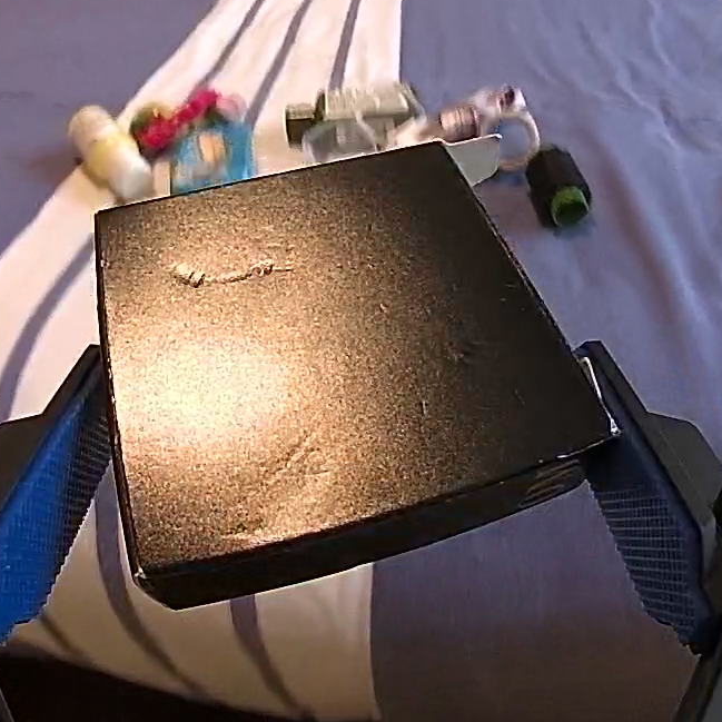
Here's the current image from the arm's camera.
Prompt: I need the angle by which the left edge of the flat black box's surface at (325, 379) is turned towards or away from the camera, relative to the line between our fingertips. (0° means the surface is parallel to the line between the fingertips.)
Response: 2 degrees away from the camera

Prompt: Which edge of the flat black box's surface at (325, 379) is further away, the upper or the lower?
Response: the upper edge

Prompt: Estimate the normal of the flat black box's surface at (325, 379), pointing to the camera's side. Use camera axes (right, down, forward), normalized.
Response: (0.00, -0.54, -0.84)

